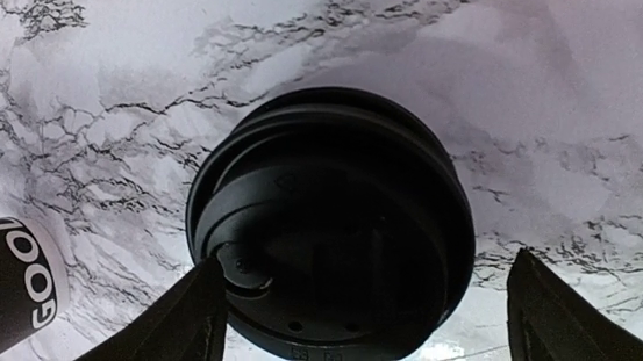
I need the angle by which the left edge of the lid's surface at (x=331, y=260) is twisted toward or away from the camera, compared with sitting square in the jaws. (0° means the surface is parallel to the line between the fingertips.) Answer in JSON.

{"direction": "away", "degrees": 3}

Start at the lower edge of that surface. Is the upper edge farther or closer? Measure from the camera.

Closer

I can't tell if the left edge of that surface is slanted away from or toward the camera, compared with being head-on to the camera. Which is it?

Away

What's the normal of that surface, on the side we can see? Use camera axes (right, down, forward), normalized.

(-0.16, 0.34, -0.93)

